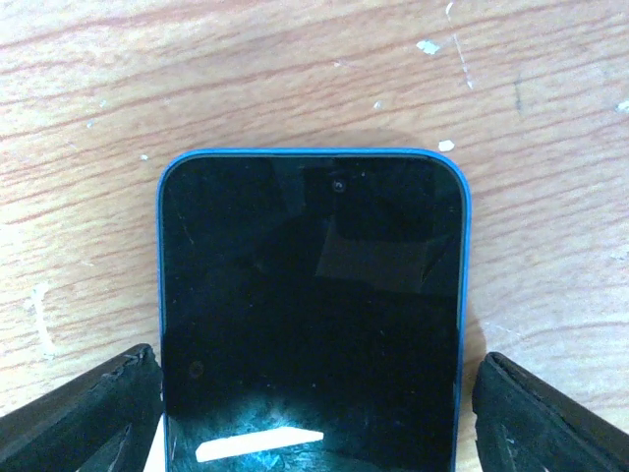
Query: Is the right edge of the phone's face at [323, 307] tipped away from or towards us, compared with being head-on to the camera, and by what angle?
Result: towards by 2°
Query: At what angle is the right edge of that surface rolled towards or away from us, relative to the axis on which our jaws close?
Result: towards by 2°
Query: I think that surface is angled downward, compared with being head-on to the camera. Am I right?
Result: yes
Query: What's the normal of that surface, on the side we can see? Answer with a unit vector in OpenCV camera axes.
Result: [-0.05, 0.11, -0.99]
